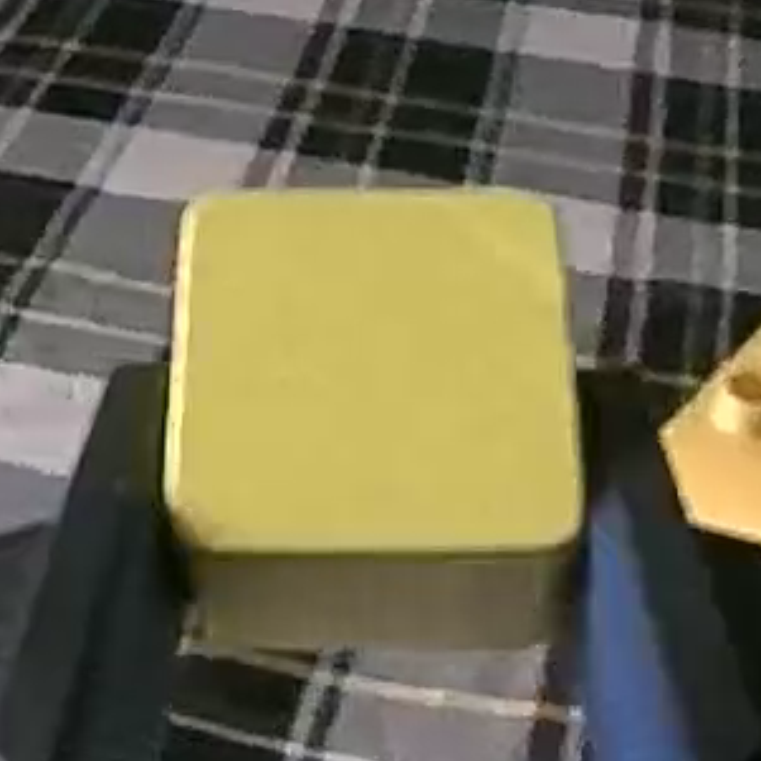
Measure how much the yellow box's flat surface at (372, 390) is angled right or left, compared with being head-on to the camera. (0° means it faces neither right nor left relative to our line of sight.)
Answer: 1° left
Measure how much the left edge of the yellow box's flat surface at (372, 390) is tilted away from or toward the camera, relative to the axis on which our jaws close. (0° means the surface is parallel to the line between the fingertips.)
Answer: 2° away from the camera
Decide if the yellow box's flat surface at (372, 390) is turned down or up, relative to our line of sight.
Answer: up
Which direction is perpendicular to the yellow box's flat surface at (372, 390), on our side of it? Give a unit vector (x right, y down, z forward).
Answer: x=-0.01, y=-0.41, z=-0.91
